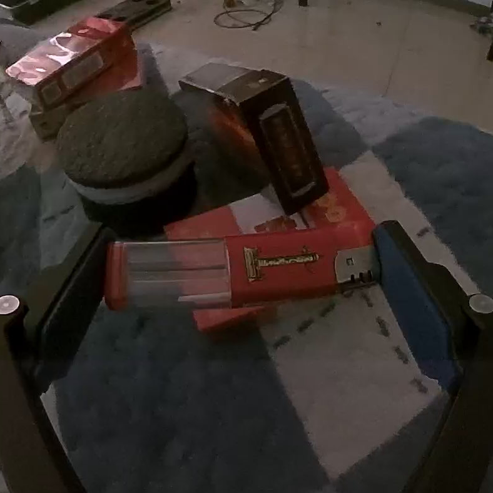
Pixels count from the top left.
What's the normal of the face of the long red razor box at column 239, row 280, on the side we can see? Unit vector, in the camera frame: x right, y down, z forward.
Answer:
(0.07, -0.33, -0.94)
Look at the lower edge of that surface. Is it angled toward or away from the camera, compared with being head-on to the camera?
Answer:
Toward.
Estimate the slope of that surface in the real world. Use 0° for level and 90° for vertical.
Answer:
13°.
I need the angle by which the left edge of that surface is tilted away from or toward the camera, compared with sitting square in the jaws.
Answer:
2° toward.
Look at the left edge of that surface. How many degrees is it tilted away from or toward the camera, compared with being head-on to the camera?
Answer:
3° toward.
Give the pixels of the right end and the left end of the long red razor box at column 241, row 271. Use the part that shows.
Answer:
column 376, row 251 and column 104, row 280
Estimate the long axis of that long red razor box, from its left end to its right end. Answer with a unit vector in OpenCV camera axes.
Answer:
(0.99, -0.10, 0.11)
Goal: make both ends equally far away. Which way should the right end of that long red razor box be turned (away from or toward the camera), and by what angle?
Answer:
Turn it 6° toward the camera.
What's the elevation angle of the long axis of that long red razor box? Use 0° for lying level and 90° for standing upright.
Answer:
6°.
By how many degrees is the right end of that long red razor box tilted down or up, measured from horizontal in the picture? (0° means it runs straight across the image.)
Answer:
6° up.
